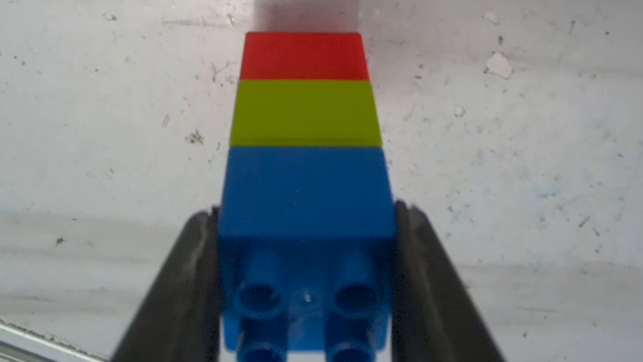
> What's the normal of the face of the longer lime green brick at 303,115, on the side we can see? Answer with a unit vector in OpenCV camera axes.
(0.03, -0.68, -0.73)
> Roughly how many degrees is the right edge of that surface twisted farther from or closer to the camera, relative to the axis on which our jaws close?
Farther from the camera by 1 deg.
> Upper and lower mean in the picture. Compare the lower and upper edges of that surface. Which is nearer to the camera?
The lower edge.
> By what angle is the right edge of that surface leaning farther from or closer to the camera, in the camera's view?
Farther from the camera by 1 deg.
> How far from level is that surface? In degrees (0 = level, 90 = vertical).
88 deg.
